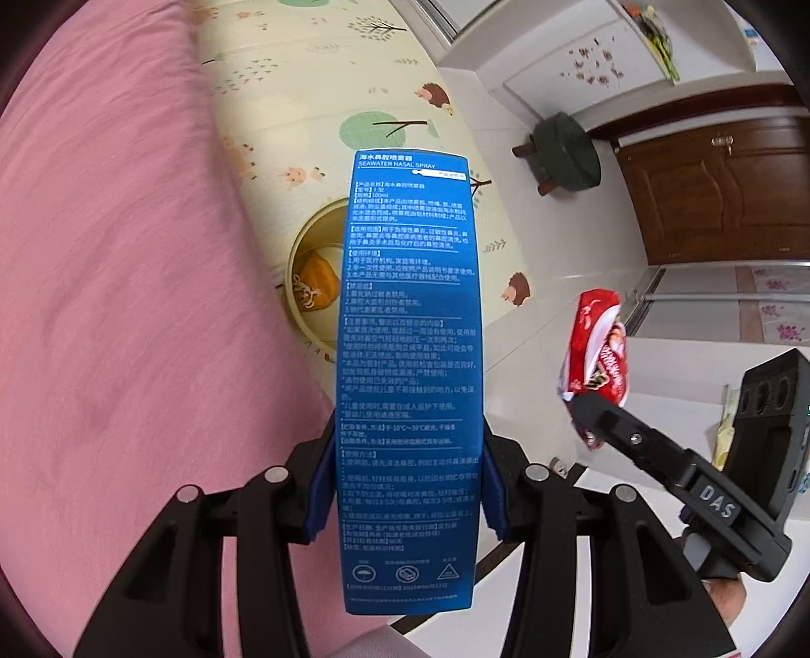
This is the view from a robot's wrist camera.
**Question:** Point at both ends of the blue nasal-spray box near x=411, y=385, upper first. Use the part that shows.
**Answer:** x=411, y=149 and x=409, y=617

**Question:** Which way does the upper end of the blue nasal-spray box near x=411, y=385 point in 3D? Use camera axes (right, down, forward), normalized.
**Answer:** (0.01, -0.98, 0.21)

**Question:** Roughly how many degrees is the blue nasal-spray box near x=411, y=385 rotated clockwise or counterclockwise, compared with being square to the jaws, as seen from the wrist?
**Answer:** 0 degrees

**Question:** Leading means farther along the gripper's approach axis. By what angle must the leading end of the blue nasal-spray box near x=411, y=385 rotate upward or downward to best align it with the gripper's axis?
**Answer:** turn it 65 degrees down

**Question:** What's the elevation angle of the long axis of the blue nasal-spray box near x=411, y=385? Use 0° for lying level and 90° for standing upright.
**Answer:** 8 degrees

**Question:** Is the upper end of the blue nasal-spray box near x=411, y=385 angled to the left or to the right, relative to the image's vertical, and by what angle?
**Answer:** 0 degrees

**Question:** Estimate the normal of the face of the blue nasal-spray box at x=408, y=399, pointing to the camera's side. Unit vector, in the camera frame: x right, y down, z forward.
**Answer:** (0.12, -0.20, -0.97)

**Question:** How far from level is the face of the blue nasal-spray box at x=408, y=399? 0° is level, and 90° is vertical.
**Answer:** 25 degrees

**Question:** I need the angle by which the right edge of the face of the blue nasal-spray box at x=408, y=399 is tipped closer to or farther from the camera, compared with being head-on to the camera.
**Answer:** 7 degrees farther

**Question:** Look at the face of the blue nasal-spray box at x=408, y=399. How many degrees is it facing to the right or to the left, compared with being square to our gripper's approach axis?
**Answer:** 7 degrees right

